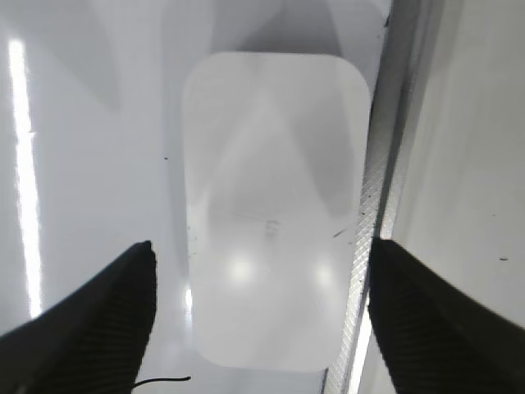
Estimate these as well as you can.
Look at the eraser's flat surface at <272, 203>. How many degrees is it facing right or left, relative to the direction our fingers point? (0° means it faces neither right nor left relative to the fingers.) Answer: 6° left
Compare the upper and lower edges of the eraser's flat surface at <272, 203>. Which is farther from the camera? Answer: lower
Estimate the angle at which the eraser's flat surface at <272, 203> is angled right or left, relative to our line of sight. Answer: 4° left
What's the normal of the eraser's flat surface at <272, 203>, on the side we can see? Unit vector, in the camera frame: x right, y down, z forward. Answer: (-0.09, 0.41, -0.91)
